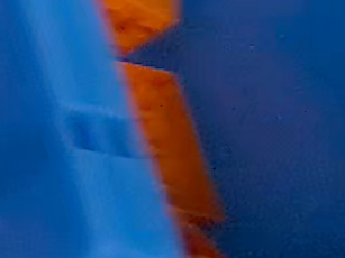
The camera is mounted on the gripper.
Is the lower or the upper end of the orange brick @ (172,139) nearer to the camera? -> the lower end
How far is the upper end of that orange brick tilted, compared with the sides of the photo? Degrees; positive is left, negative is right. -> 20
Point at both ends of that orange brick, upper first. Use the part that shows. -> (142,59) and (204,225)
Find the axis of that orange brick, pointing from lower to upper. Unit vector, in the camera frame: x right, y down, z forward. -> (-0.25, -0.94, 0.25)
